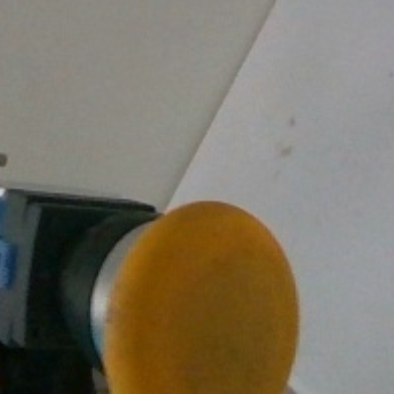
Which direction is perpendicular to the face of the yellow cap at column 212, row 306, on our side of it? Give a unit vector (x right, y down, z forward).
(0.45, 0.11, -0.89)
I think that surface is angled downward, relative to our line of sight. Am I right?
Yes
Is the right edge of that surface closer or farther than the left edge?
Farther
